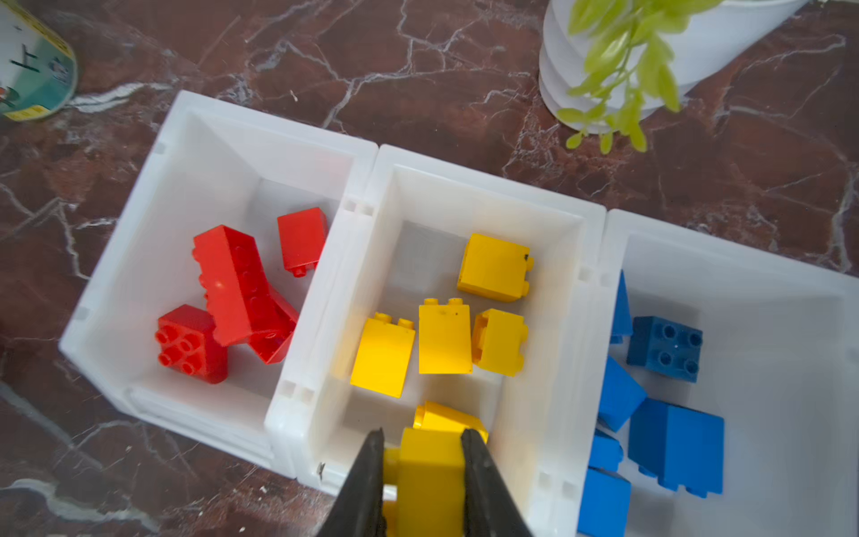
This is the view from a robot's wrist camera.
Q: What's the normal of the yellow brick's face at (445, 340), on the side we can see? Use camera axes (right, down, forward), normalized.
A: x=-0.01, y=-0.25, z=-0.97
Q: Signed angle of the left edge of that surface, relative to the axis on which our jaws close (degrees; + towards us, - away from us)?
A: -3
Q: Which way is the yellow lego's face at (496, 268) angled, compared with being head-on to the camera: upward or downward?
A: upward
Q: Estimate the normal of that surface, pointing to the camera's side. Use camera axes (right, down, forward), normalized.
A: x=0.02, y=-0.19, z=-0.98
